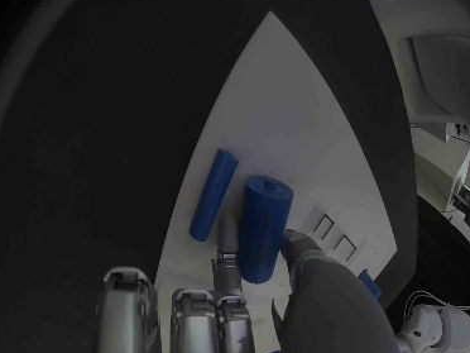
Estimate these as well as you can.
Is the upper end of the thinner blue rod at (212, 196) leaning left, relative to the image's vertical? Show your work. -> Ends: upper (231, 153); lower (195, 240)
Result: No.
